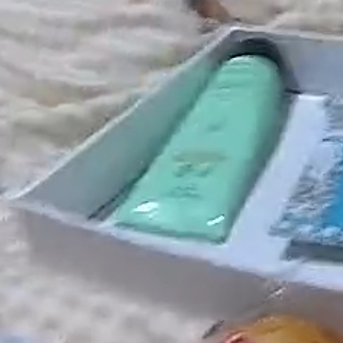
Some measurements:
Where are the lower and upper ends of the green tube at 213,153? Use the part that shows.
156,247 and 269,56
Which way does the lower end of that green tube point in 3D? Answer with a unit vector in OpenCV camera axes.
[-0.42, 0.68, -0.60]
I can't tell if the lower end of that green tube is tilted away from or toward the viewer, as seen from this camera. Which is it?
Toward.
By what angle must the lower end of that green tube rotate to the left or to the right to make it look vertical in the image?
Turn it right by 31 degrees.
